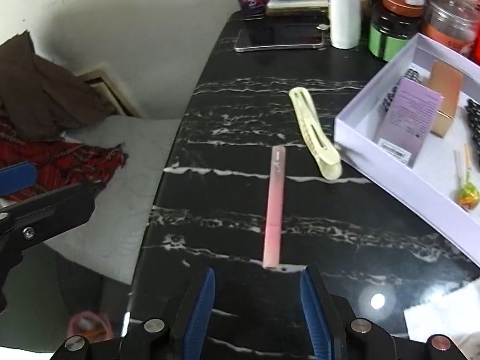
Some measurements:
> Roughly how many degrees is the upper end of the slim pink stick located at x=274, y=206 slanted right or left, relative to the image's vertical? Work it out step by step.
Ends: upper x=280, y=145; lower x=269, y=267
Result: Right by 5°.
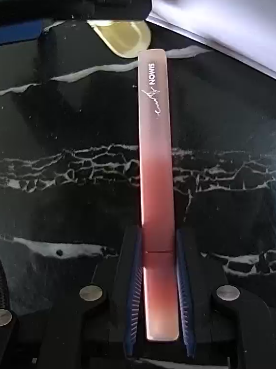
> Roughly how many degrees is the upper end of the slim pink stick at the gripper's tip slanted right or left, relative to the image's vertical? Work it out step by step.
Ends: upper x=152, y=49; lower x=162, y=341
Result: Left by 2°.
